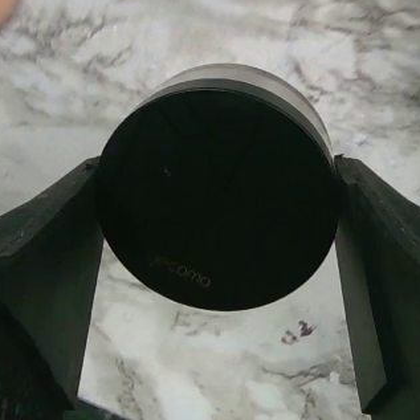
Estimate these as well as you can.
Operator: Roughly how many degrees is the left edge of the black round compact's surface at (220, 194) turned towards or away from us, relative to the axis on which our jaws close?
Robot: Away from us by 4°
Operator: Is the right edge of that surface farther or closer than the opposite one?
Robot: Closer
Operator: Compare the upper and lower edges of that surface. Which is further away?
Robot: The lower edge
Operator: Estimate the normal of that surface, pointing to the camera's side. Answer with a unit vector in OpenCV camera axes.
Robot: (-0.16, 0.40, -0.90)
